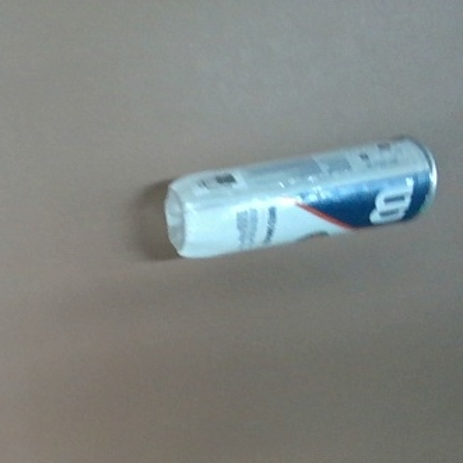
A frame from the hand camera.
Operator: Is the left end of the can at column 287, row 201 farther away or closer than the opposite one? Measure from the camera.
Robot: Closer.
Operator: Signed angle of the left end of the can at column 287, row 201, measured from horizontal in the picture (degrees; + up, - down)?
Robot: -10
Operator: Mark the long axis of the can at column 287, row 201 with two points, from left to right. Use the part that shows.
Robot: column 166, row 223 and column 436, row 175
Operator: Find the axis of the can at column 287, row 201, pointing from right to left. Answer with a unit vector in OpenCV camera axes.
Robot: [-0.92, 0.14, -0.36]
